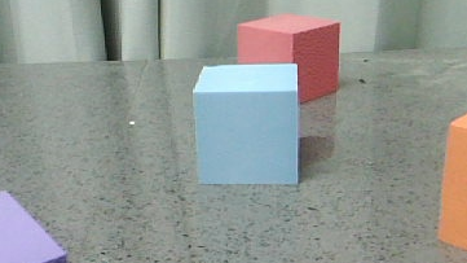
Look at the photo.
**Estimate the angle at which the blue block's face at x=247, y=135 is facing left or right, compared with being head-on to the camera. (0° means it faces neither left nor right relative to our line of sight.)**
2° left.

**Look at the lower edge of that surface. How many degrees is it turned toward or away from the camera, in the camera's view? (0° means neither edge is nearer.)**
21° away.

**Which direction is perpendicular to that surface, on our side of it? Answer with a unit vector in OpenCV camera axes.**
(-0.05, 0.34, -0.94)

